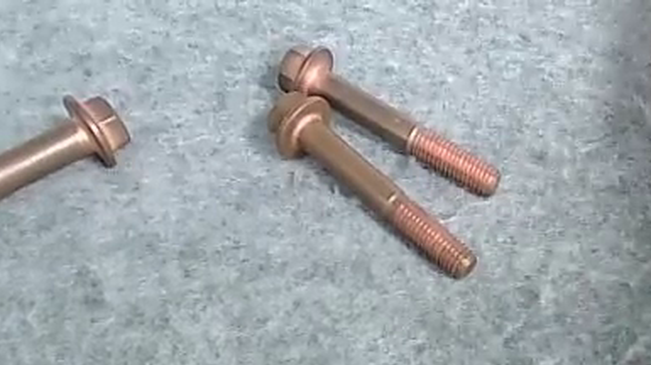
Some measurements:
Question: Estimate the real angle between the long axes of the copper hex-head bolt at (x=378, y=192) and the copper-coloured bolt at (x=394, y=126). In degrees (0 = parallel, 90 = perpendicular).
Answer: 12 deg

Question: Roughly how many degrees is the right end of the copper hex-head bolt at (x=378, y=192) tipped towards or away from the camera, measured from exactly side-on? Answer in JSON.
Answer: {"direction": "towards", "degrees": 25}

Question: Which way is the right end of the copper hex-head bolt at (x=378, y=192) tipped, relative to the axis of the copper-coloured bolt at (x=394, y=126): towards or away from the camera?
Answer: Towards

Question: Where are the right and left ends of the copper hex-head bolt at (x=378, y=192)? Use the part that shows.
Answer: (x=470, y=272) and (x=276, y=104)

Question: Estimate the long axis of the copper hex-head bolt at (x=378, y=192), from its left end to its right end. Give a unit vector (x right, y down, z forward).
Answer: x=0.68, y=0.58, z=-0.46

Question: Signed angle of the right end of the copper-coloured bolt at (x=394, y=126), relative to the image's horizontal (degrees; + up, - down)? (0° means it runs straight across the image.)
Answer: -32

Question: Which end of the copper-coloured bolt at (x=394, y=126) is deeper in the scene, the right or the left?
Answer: The left end

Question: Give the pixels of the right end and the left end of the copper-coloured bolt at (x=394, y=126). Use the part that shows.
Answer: (x=495, y=189) and (x=283, y=57)

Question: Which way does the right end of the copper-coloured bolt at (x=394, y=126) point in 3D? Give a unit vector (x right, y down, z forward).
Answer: x=0.81, y=0.48, z=-0.33

